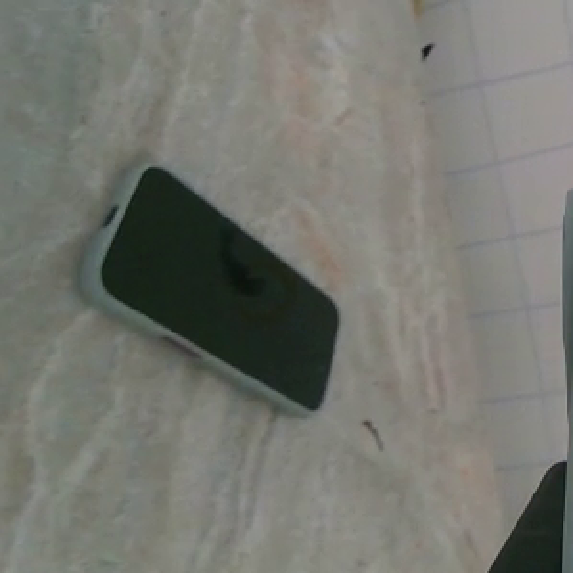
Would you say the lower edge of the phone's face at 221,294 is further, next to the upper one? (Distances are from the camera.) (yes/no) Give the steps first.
Normal (right, down, forward): x=0.76, y=-0.17, z=-0.63
Result: no
